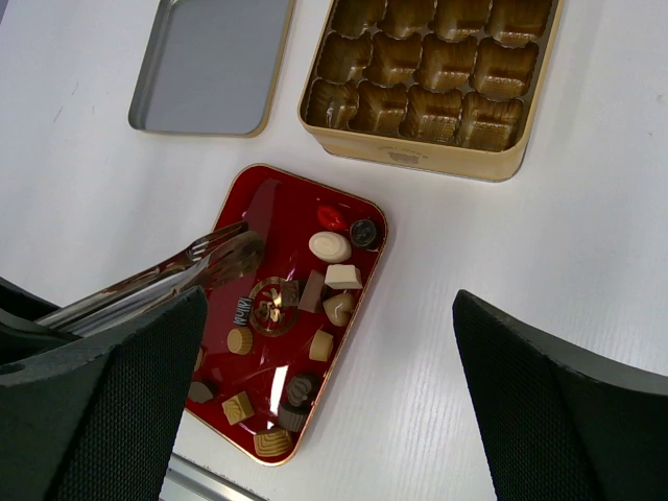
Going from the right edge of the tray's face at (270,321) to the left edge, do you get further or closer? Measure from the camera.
Further
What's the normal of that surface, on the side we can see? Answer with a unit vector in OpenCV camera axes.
(-0.36, -0.17, -0.92)
